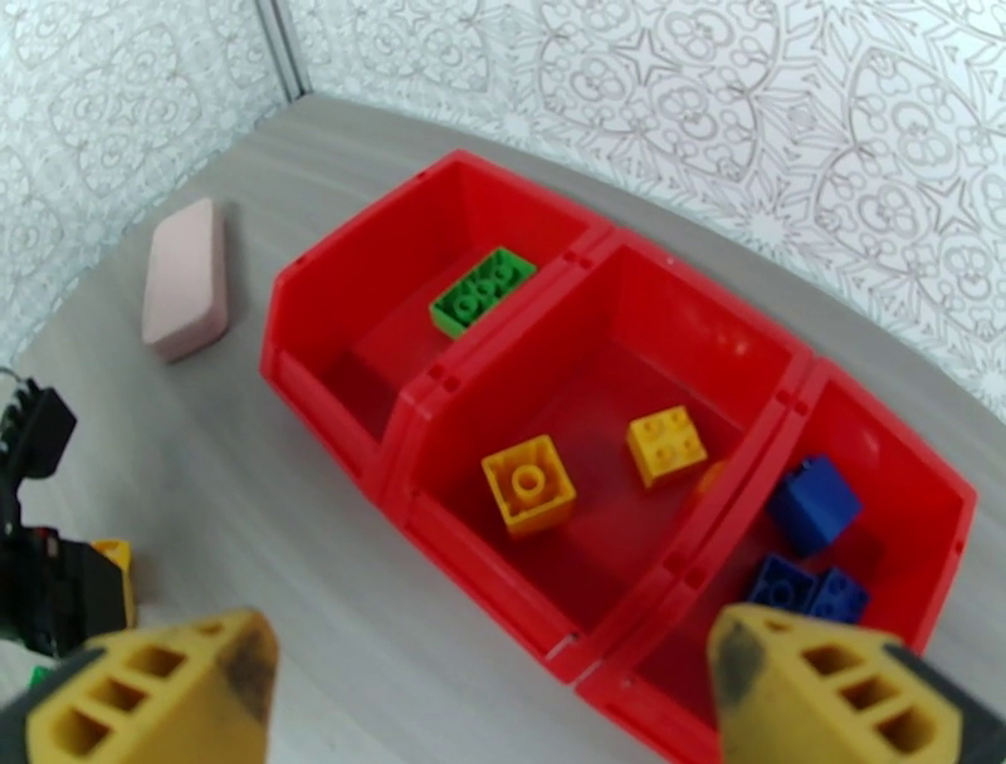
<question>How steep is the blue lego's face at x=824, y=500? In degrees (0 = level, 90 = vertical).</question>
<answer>2 degrees</answer>
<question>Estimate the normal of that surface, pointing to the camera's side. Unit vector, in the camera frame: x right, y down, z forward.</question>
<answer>[-0.08, -0.49, -0.87]</answer>
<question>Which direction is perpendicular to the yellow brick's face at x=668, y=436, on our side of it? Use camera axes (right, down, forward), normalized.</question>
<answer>[-0.14, -0.50, -0.85]</answer>
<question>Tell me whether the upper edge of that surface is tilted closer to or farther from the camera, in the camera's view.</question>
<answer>Farther from the camera</answer>
